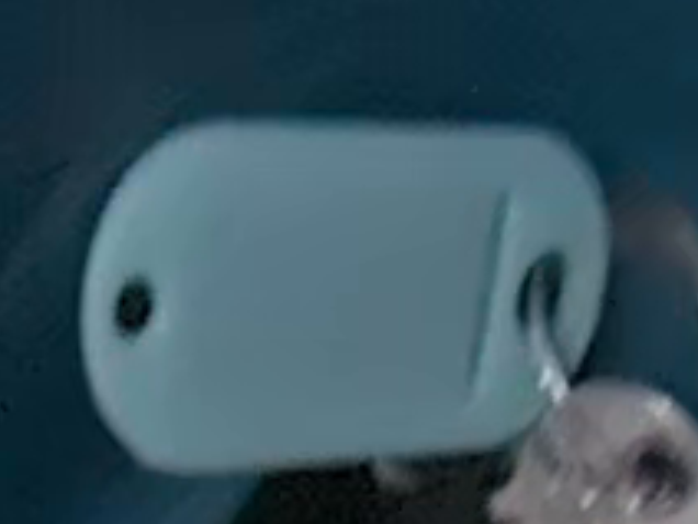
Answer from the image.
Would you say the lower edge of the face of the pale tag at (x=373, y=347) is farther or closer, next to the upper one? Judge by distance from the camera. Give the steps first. Normal (right, down, forward): [0.61, 0.21, -0.77]
Result: farther
